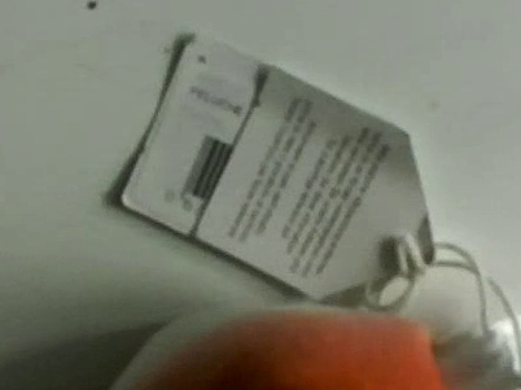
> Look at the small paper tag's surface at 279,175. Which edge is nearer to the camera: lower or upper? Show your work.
Normal (right, down, forward): x=-0.12, y=0.18, z=-0.98
Result: upper
